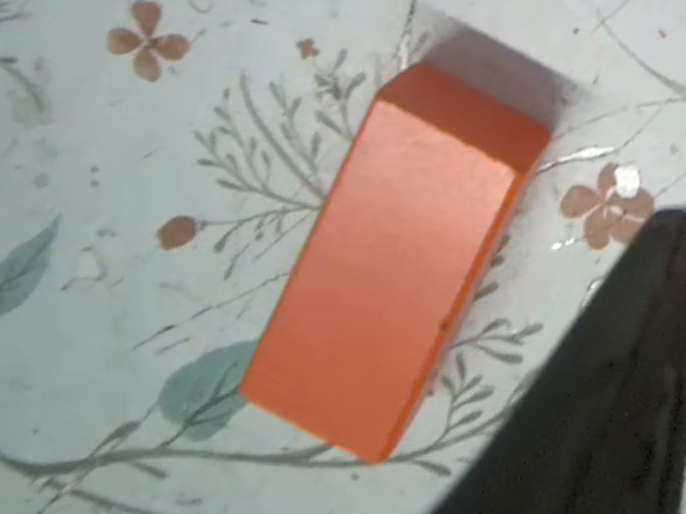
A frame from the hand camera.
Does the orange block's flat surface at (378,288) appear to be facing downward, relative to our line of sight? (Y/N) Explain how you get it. Normal (right, down, forward): (-0.49, 0.47, -0.73)
Result: Y
